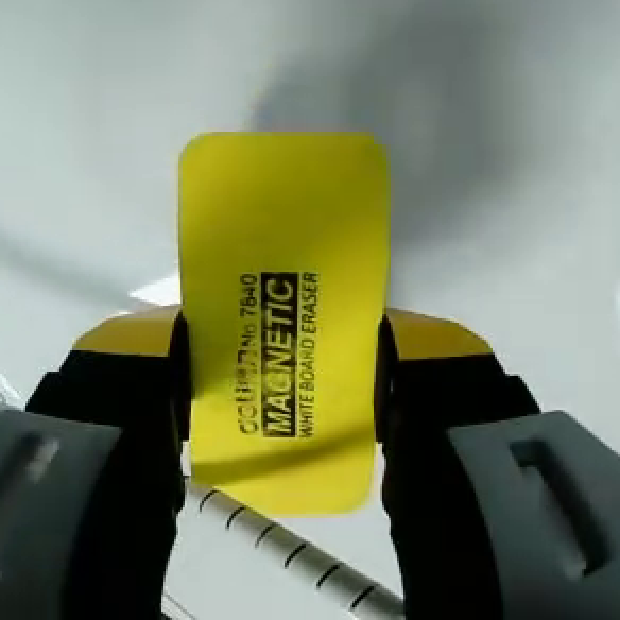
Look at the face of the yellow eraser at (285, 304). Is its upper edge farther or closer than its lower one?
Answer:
closer
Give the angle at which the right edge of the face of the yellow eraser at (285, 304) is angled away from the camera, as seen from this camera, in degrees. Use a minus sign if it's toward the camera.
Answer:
1
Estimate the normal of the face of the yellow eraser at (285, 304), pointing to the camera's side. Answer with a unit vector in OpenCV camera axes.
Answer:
(0.08, 0.26, -0.96)
